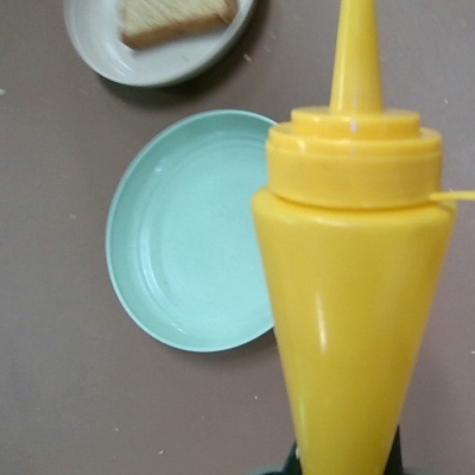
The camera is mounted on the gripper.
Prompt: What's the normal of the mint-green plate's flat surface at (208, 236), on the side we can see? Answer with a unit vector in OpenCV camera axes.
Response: (-0.49, -0.23, -0.84)

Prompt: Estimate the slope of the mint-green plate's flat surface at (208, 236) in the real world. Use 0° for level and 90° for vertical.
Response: 0°.

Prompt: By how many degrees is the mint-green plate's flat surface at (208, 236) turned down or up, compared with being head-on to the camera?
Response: Up by 16°.

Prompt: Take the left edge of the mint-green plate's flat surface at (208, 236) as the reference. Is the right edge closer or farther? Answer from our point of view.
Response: Closer.

